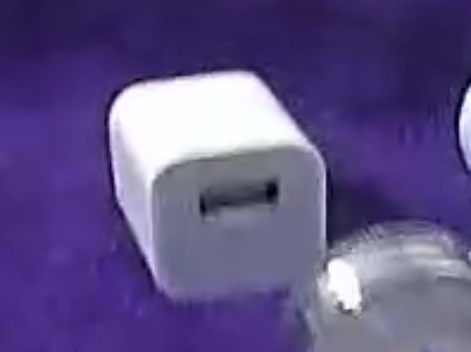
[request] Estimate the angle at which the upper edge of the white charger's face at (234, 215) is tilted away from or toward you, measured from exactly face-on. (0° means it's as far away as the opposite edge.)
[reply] toward by 26°
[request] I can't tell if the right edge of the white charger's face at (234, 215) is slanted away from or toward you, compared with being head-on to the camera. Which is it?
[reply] away
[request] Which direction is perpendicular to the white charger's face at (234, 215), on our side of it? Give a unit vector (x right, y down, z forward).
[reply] (0.24, 0.41, -0.88)
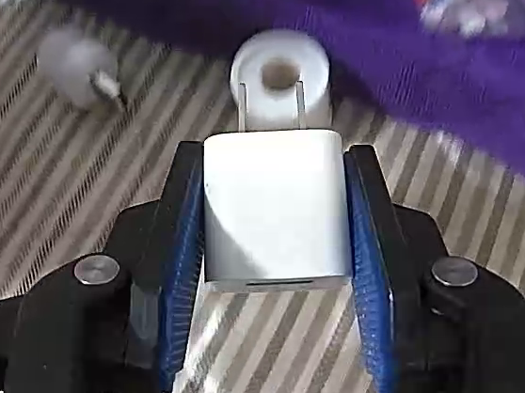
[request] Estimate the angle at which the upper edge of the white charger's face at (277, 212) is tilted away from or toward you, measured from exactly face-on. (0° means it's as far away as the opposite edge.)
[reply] away by 9°
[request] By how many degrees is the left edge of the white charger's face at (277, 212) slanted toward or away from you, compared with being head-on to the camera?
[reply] away by 5°
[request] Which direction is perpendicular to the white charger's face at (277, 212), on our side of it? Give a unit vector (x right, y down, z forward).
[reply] (-0.11, -0.18, -0.98)
